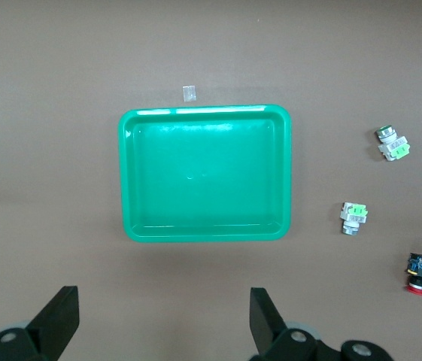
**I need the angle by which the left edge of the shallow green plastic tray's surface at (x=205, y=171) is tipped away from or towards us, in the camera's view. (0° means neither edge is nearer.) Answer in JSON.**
{"direction": "towards", "degrees": 2}

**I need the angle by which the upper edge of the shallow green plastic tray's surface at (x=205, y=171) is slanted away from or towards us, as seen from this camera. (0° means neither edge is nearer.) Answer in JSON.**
{"direction": "towards", "degrees": 6}

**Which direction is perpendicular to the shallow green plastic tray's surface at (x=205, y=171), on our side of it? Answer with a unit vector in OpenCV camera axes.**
[0.05, 0.13, -0.99]

